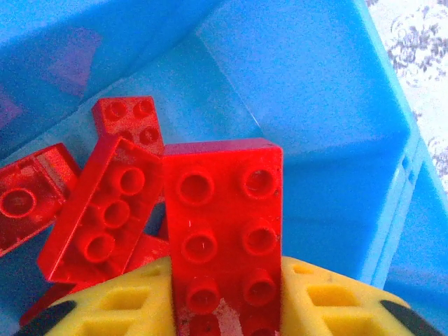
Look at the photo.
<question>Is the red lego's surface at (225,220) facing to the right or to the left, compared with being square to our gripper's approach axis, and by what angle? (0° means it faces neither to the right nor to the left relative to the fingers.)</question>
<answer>6 degrees to the right.</answer>
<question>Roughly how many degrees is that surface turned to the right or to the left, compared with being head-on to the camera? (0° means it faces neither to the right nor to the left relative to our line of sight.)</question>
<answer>6 degrees to the right.</answer>
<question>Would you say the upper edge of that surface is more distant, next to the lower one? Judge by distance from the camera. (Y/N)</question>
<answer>N</answer>
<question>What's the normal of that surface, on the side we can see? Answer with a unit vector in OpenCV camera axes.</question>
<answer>(0.10, 0.18, -0.98)</answer>
